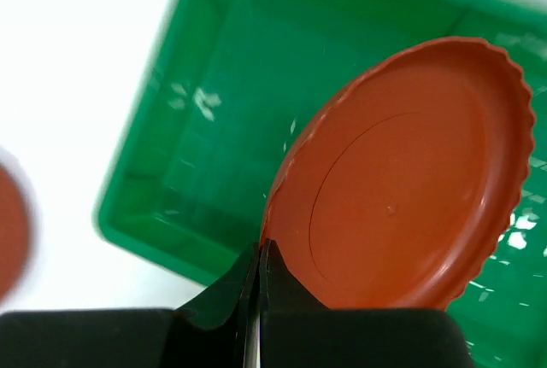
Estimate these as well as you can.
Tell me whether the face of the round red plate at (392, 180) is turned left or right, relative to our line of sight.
right
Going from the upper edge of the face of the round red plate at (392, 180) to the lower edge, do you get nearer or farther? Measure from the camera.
farther
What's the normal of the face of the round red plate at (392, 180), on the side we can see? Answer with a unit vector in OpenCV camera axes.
(0.32, 0.23, -0.92)
